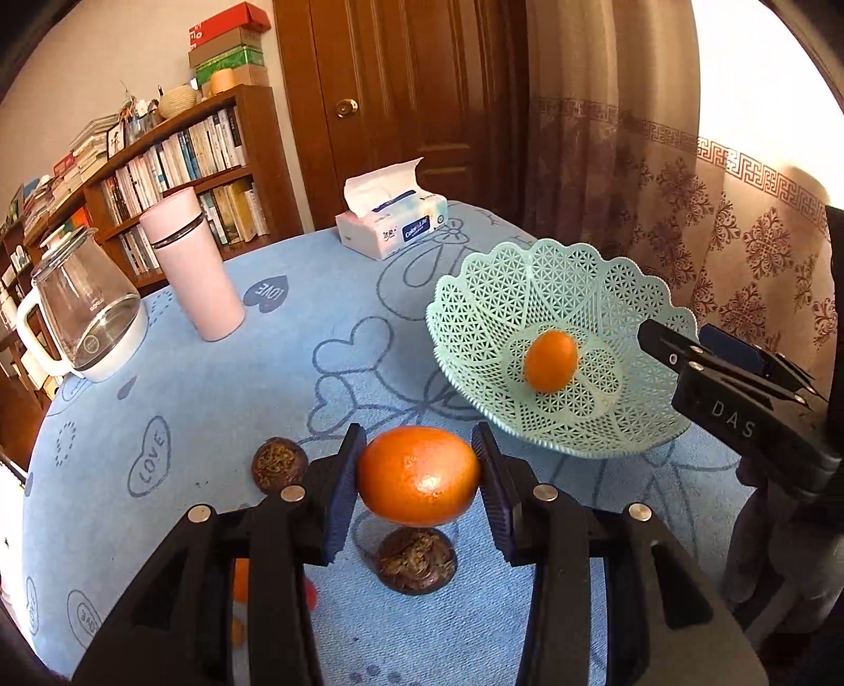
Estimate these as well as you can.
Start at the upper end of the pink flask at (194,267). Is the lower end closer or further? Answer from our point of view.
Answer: Further
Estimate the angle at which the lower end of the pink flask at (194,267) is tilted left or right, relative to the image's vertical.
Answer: Right by 26 degrees
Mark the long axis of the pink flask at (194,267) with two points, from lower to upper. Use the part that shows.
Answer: (229,333) and (164,198)
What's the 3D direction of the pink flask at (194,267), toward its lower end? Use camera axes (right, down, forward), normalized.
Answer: [0.08, 0.71, 0.70]
